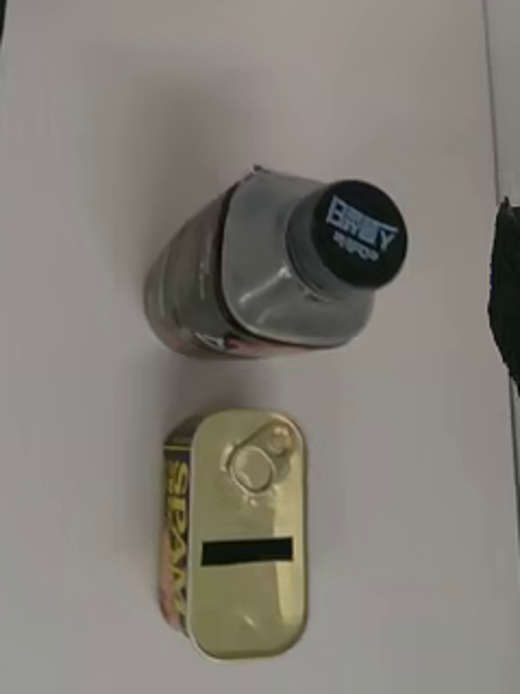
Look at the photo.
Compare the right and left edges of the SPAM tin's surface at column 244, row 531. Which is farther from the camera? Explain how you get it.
Normal (right, down, forward): [0.37, -0.07, -0.93]
Result: The right edge

